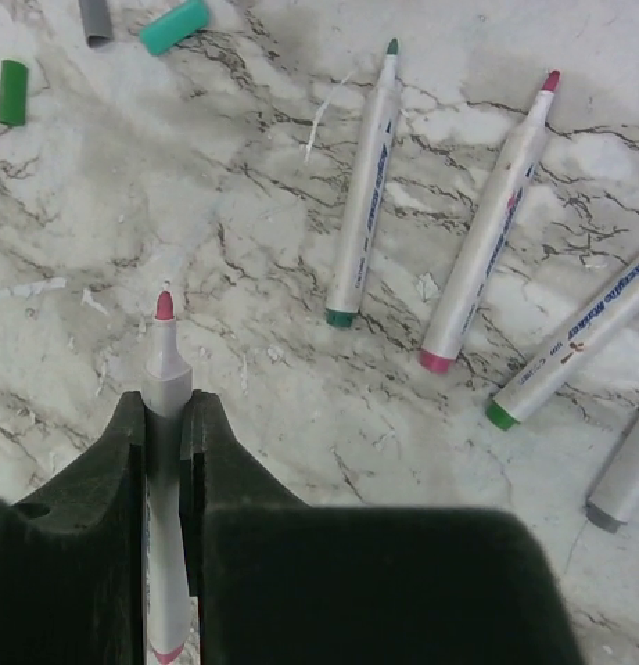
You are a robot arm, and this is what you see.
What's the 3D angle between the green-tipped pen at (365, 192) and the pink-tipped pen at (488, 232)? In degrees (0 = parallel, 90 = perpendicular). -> 8 degrees.
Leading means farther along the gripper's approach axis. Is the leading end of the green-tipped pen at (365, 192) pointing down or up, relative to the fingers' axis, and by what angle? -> 49 degrees up.
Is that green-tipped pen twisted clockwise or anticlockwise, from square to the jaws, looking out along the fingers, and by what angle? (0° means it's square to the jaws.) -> 13 degrees clockwise.
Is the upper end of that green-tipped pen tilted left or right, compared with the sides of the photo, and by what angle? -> 11 degrees right.
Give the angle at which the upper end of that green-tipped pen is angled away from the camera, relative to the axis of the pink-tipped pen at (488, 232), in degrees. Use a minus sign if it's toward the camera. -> 3
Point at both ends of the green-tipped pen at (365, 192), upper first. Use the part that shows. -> (395, 39) and (337, 326)
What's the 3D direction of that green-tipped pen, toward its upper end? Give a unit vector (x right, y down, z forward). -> (0.19, -0.97, -0.11)
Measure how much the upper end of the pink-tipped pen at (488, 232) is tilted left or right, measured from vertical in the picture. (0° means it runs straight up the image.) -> 22 degrees right.
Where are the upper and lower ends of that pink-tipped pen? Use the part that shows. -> (555, 70) and (431, 370)
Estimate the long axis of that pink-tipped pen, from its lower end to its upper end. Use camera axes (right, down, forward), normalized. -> (0.33, -0.93, -0.16)
